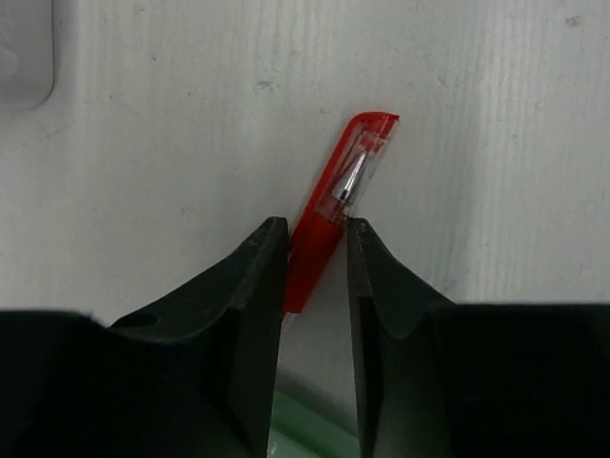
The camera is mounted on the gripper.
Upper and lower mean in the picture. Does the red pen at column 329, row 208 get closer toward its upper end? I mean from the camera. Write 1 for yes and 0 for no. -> 1
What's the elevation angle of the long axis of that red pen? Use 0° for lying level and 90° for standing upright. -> 1°
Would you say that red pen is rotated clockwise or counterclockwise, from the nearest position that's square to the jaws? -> clockwise
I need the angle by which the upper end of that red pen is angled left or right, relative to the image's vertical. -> 24° right
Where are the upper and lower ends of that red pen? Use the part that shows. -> column 374, row 105 and column 283, row 313
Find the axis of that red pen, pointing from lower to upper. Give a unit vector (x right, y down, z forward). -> x=0.39, y=-0.90, z=-0.20
